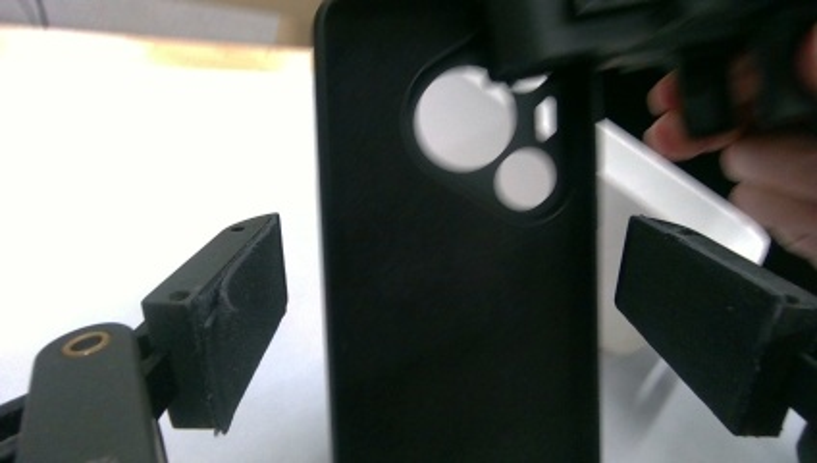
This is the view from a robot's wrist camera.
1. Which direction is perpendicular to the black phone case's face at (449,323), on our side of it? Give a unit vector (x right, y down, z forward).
x=0.10, y=-0.35, z=-0.93
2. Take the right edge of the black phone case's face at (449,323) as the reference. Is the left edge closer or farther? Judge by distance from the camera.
Closer.
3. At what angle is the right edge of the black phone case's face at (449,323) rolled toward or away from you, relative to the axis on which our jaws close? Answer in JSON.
{"direction": "away", "degrees": 6}
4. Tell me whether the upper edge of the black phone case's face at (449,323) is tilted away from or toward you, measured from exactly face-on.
Away.
